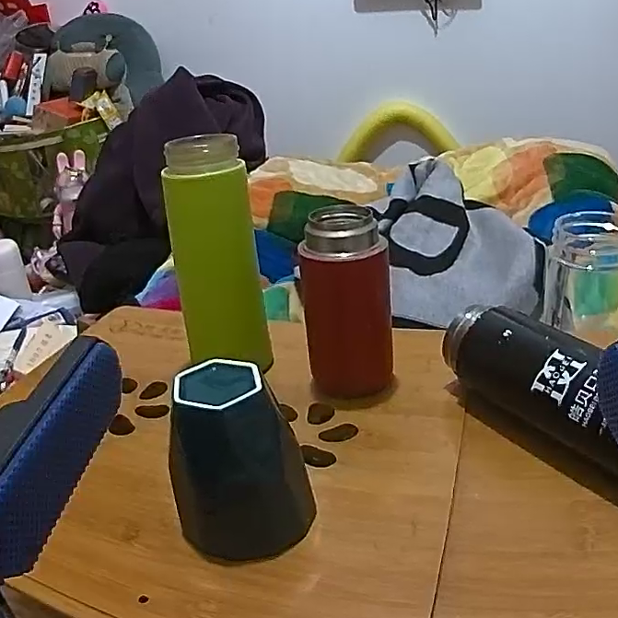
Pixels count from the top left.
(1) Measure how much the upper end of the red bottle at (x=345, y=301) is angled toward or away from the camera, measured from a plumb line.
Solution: 4 deg away from the camera
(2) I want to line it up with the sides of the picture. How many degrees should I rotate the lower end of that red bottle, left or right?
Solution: Turn it 5 deg left
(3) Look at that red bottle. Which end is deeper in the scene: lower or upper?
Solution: The lower end
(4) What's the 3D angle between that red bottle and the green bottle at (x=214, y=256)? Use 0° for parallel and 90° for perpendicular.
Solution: 4 deg
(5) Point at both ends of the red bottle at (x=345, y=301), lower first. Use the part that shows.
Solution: (x=354, y=397) and (x=336, y=205)
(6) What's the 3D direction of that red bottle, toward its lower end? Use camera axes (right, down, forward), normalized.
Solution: (0.11, 0.92, 0.37)
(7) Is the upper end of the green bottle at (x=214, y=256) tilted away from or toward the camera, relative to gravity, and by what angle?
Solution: 1 deg away from the camera
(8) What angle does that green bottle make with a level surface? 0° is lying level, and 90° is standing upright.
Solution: 89 deg
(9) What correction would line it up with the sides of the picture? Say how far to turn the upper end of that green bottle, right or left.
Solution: Turn it 9 deg right
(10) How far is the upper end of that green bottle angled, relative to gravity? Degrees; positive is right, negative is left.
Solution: -1
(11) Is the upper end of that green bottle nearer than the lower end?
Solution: Yes
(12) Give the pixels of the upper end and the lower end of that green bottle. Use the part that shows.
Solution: (x=198, y=135) and (x=235, y=375)
